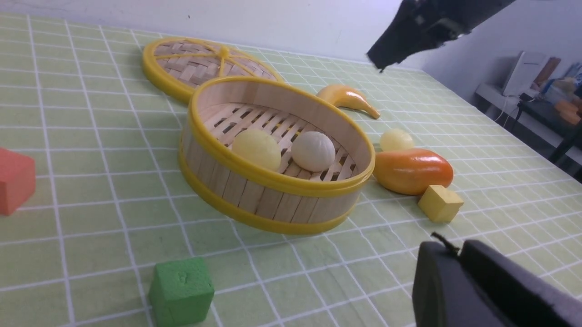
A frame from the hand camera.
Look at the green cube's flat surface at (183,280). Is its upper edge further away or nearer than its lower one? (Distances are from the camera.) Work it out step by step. Normal (right, down, forward): [0.33, -0.78, -0.53]
Result: further away
